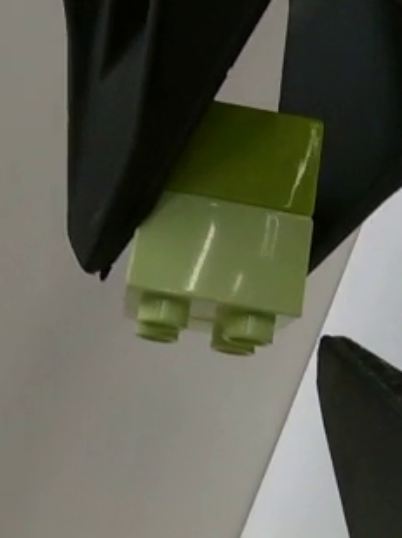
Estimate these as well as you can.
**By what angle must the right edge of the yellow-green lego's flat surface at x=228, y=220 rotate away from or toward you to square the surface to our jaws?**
turn it toward me by 8 degrees

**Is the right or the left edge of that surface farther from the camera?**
the right edge

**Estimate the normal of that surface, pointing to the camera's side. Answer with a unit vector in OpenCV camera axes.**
x=0.18, y=-0.05, z=-0.98

